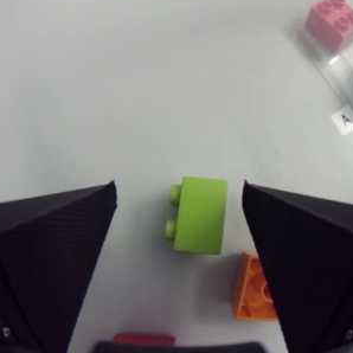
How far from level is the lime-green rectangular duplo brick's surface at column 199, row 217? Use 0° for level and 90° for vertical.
0 degrees
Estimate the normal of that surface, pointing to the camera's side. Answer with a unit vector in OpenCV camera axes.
[-0.07, -0.15, -0.99]
